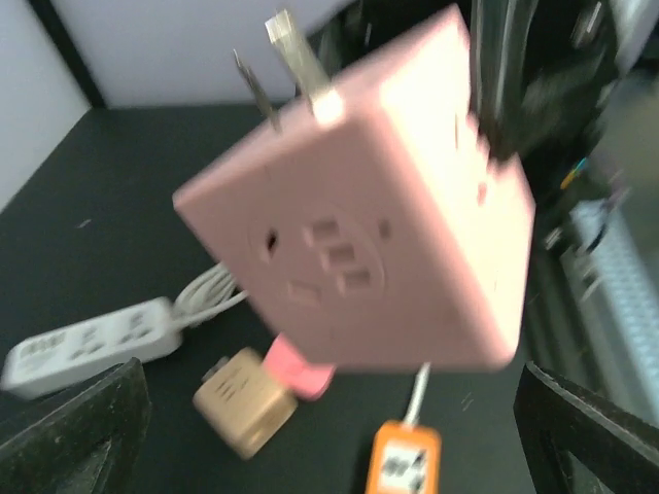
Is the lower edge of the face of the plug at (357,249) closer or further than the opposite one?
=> further
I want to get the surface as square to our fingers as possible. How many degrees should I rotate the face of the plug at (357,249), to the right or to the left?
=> turn it 24° to the right
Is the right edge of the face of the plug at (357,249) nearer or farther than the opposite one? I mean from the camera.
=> nearer
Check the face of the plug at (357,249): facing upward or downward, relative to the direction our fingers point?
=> downward
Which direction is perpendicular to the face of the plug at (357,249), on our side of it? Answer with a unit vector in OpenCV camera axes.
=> x=-0.41, y=0.59, z=-0.70
